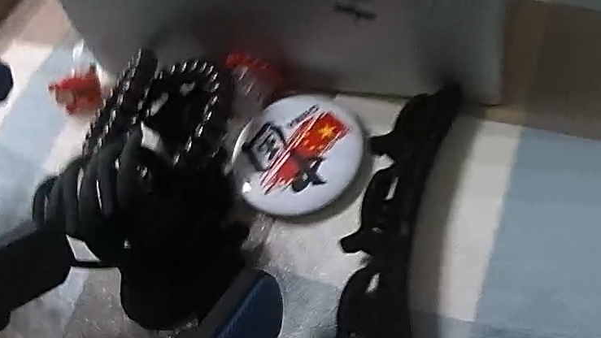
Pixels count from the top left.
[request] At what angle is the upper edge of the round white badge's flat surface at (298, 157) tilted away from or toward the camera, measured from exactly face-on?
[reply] 32 degrees away
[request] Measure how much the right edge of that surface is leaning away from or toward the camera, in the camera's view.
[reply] 18 degrees toward
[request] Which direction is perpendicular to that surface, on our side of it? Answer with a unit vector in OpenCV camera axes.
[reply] [-0.27, -0.49, -0.83]
